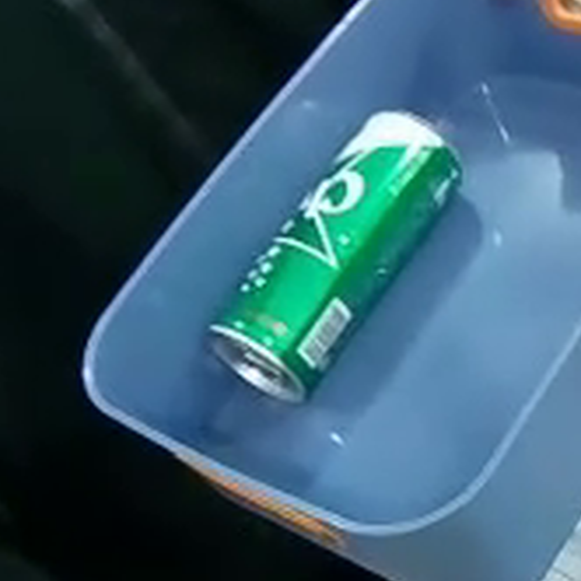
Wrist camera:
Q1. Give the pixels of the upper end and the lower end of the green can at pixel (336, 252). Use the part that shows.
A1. (435, 129) and (240, 377)

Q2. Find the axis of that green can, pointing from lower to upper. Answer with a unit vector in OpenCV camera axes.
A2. (0.58, -0.76, 0.29)

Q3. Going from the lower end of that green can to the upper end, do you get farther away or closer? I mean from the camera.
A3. farther away

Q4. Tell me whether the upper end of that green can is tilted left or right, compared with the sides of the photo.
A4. right

